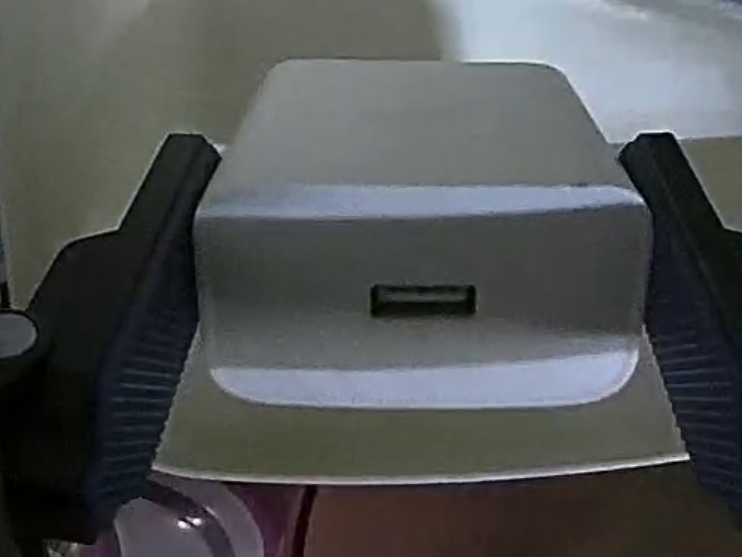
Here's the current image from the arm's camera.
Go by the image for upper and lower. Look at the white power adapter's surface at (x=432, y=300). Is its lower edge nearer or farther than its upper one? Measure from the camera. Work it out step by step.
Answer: Normal (right, down, forward): [-0.01, 0.50, -0.86]
Result: Farther.
